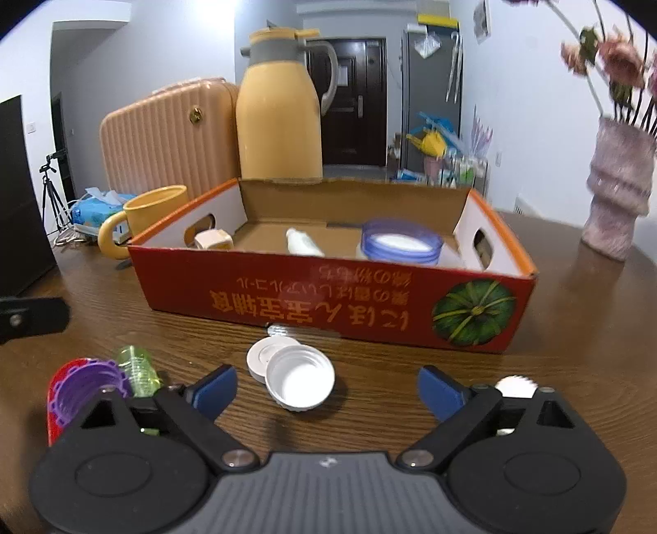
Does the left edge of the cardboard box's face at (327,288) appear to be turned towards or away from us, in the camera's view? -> Away.
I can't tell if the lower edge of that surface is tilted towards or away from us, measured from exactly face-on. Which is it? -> Away.
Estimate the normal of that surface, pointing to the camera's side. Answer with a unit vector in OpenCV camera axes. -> [-0.21, 0.52, -0.83]
